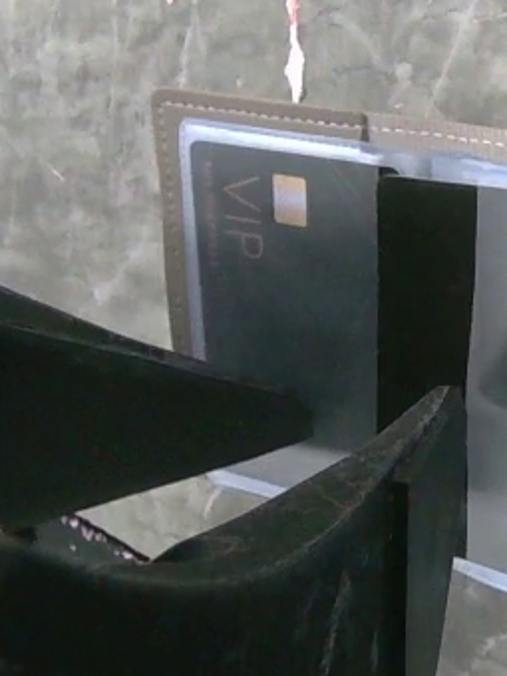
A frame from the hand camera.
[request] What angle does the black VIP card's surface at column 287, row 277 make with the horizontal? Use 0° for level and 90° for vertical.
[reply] 10 degrees.
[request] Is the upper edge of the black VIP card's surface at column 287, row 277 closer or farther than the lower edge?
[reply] Closer.
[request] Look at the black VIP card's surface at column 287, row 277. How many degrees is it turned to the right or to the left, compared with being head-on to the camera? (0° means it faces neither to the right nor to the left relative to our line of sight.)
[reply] Left by 39 degrees.
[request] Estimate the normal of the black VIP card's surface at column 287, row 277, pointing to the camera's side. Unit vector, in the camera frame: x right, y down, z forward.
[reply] x=-0.64, y=0.31, z=-0.71
